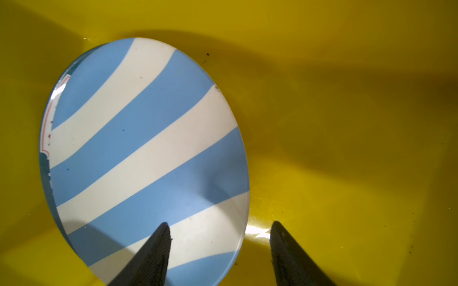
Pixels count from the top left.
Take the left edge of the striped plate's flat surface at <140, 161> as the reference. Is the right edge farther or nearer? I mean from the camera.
nearer
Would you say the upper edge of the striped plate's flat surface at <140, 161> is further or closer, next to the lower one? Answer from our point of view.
closer
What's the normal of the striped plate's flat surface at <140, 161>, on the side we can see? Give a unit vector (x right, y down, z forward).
(-0.20, 0.11, -0.97)
